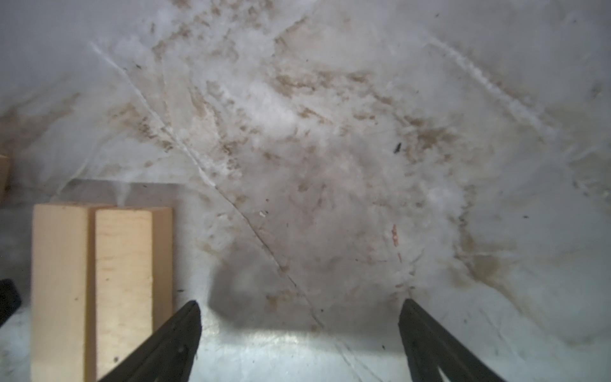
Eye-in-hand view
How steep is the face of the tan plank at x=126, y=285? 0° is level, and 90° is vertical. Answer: 1°
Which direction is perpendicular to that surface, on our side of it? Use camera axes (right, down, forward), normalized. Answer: x=-0.03, y=0.03, z=-1.00
